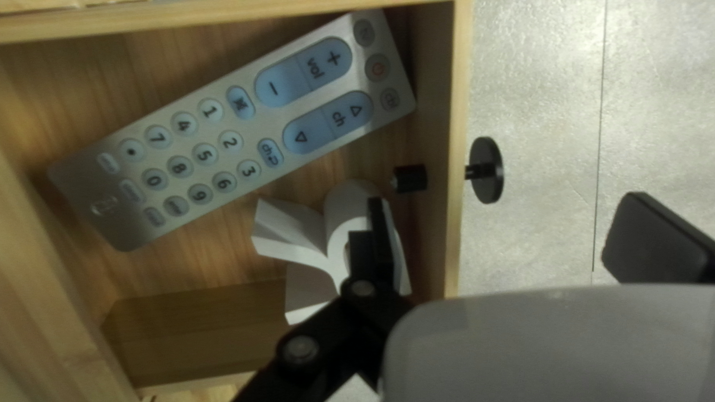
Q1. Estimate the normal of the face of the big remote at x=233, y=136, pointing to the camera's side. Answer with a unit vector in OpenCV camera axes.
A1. [0.14, 0.42, -0.90]

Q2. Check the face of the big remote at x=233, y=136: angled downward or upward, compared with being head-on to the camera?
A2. Down.

